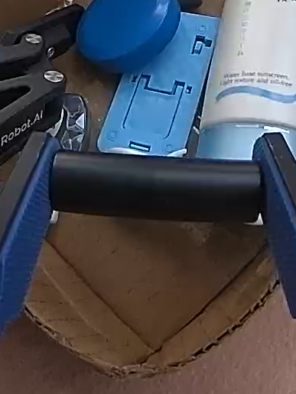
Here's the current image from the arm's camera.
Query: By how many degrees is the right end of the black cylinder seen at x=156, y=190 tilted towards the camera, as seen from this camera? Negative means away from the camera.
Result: -2
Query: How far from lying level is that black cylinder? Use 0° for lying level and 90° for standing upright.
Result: 10 deg
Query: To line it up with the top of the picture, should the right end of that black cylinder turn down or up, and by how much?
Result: Turn it 5 deg up
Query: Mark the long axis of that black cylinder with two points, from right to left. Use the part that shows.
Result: x=263, y=196 and x=49, y=178
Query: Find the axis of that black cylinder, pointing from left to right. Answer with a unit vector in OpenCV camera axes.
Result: (1.00, 0.09, 0.02)
